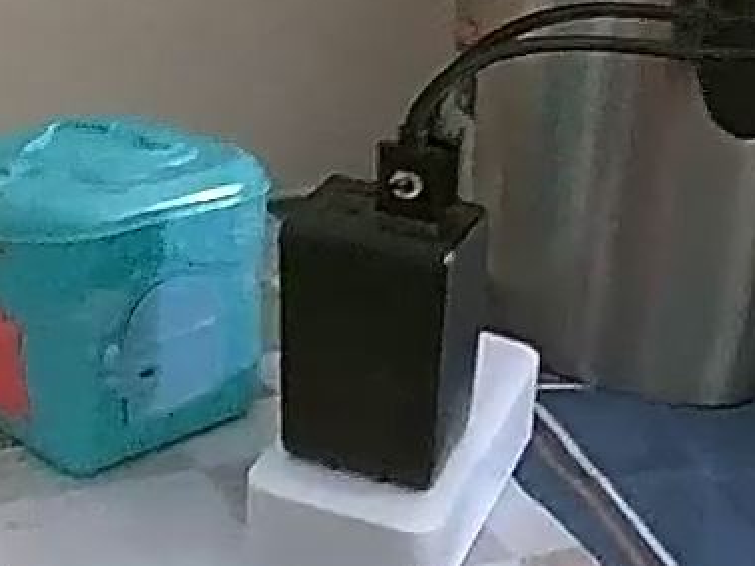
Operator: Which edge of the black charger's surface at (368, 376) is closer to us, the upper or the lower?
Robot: The upper edge.
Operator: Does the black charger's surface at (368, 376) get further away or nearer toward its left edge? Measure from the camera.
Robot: Further away.
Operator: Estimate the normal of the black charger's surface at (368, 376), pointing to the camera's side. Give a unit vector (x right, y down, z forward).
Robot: x=-0.26, y=0.40, z=-0.88
